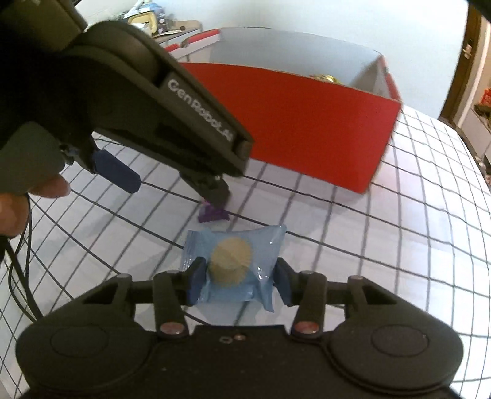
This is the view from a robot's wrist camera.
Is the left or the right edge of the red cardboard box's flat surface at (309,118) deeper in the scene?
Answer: The left edge.
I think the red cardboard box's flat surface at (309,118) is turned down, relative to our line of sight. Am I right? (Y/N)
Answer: Y
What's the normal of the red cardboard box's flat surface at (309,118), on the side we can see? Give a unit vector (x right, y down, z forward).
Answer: [-0.41, 0.77, -0.49]
